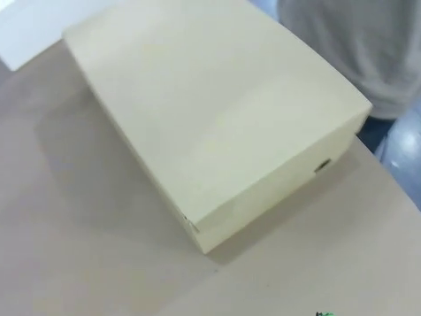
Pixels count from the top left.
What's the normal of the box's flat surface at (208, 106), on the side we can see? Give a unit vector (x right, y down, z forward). [-0.08, -0.47, -0.88]
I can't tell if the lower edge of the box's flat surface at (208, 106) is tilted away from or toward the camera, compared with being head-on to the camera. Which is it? Toward the camera
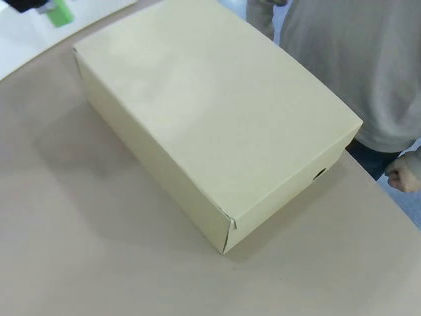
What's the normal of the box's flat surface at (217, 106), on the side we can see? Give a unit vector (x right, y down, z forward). [0.04, -0.51, -0.86]
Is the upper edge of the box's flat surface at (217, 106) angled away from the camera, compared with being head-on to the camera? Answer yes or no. Yes
